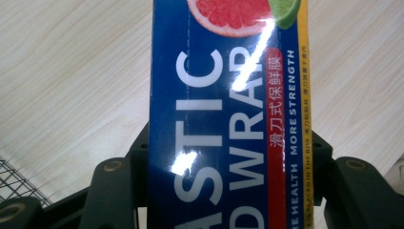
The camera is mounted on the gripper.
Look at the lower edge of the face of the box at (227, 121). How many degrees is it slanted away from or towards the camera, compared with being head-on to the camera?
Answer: 2° towards
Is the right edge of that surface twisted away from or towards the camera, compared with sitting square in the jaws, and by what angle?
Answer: 1° towards
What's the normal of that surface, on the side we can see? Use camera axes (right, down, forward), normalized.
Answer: (-0.01, -0.07, -1.00)
